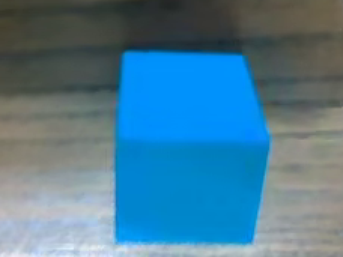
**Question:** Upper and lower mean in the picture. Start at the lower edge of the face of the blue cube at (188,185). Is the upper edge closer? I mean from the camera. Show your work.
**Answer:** Normal (right, down, forward): x=0.01, y=0.55, z=-0.84
Result: Yes

